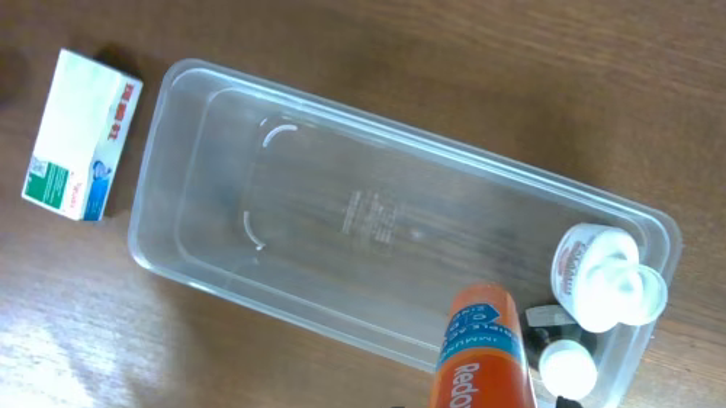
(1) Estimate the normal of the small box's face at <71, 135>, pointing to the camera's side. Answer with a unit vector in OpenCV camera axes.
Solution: [-0.29, -0.04, -0.96]
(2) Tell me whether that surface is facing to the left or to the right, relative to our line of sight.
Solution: To the left.
